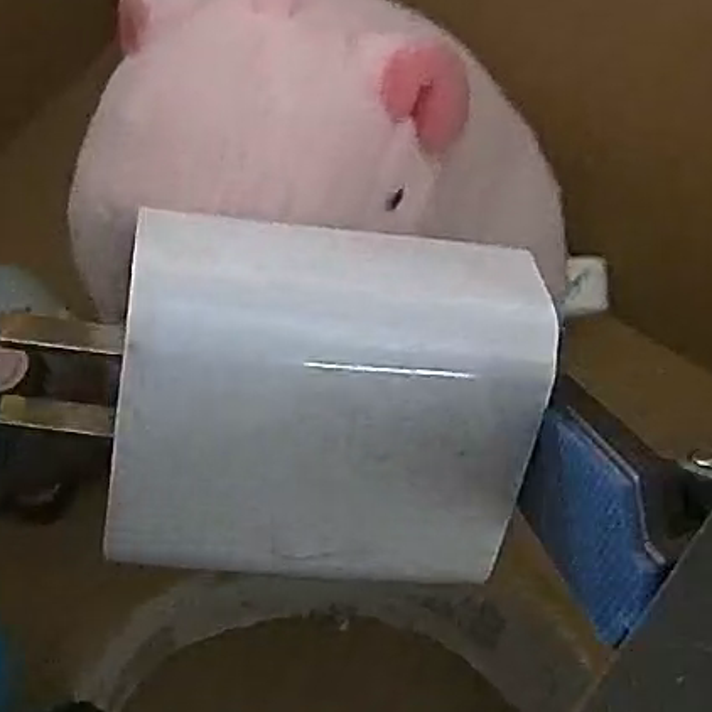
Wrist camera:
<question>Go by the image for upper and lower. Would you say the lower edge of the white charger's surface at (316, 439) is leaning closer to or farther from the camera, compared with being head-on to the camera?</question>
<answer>Farther from the camera</answer>
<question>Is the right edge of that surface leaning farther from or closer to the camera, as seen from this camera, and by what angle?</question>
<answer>0 degrees</answer>
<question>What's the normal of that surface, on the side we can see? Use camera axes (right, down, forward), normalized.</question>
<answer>x=0.03, y=0.42, z=-0.91</answer>
